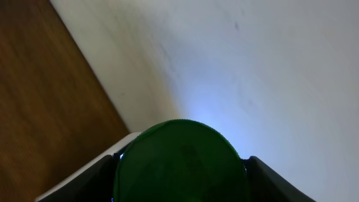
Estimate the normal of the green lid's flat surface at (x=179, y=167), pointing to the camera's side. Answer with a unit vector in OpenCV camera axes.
x=0.12, y=-0.27, z=-0.96
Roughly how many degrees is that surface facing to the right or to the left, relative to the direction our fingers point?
8 degrees right
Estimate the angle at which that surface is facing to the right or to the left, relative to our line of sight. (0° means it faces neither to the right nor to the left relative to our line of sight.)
7 degrees right
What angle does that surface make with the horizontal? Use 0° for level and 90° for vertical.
36 degrees
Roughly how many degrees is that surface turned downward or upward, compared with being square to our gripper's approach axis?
41 degrees up
